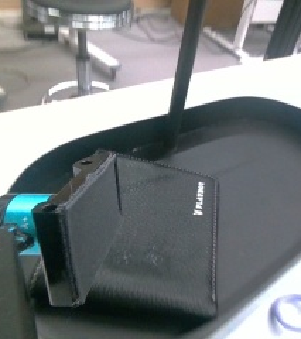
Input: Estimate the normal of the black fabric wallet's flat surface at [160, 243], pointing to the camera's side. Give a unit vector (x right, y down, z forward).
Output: [0.13, -0.70, -0.70]
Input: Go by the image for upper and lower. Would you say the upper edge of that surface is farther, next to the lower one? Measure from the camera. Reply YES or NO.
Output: YES
